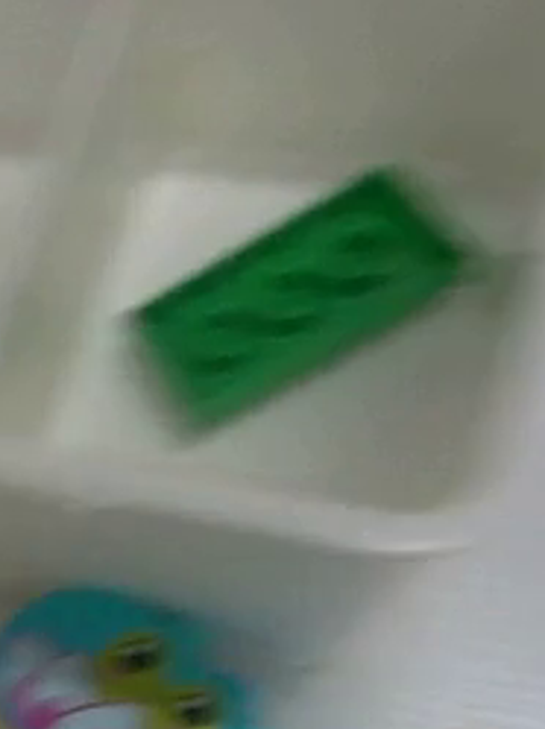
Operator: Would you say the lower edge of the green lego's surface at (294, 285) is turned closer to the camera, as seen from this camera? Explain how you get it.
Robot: Normal (right, down, forward): x=0.01, y=-0.51, z=-0.86
Result: Yes
